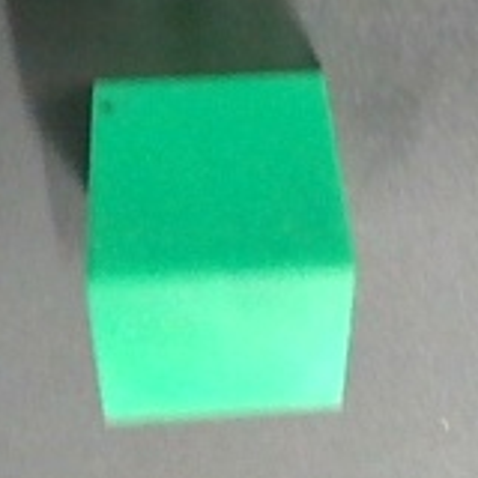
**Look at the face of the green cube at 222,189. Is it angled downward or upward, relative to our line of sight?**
Upward.

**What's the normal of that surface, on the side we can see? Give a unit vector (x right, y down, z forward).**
(-0.01, -0.52, -0.85)

